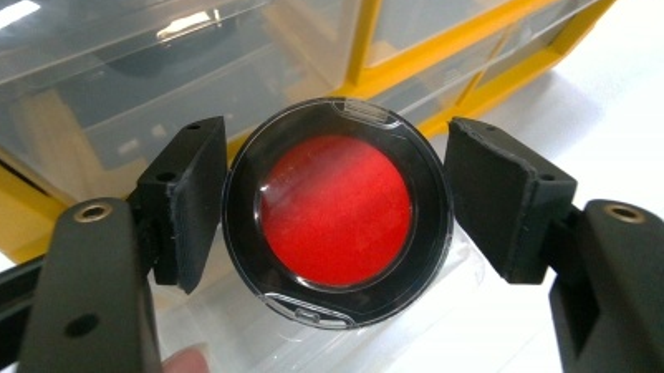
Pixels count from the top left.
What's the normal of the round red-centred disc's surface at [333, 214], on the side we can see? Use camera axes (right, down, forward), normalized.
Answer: x=0.07, y=-0.16, z=-0.99
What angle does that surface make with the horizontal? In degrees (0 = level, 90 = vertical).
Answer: 17 degrees
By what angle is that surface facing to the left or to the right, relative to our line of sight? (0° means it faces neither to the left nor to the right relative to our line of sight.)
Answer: to the right by 4 degrees
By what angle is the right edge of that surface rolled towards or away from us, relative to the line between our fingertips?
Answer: away from us by 1 degree
